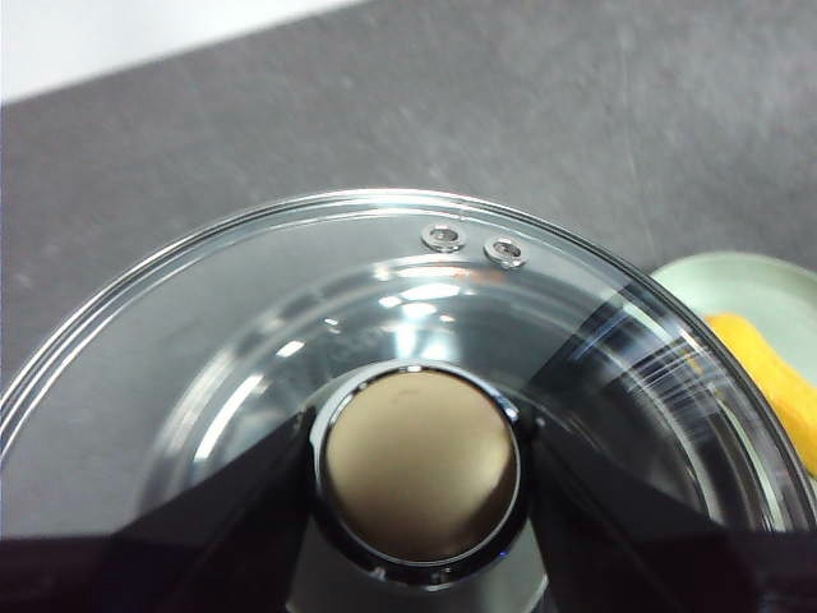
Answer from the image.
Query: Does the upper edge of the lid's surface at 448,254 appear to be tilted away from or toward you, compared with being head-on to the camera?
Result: Away.
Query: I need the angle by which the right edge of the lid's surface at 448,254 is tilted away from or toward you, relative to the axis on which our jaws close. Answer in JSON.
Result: {"direction": "away", "degrees": 1}
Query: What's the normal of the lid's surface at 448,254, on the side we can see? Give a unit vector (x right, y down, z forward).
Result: (-0.01, -0.47, -0.88)
